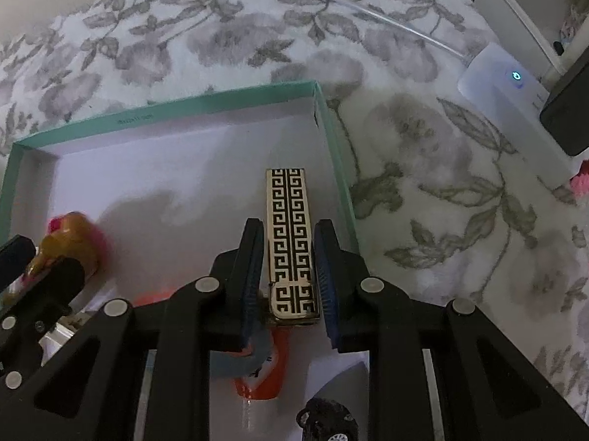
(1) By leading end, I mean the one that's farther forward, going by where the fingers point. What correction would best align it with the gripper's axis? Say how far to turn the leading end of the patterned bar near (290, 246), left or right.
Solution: turn it 3° right
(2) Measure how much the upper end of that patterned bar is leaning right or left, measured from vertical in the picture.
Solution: 3° left
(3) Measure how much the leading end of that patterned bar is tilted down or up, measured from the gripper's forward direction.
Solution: 35° up
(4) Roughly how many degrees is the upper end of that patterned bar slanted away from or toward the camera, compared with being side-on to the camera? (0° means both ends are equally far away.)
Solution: 22° away from the camera
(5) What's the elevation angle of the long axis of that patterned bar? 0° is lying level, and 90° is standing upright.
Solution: 12°
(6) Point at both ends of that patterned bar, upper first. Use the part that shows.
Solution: (285, 168) and (294, 324)
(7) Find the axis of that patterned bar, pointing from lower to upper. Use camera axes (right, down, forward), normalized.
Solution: x=-0.06, y=-0.90, z=0.44
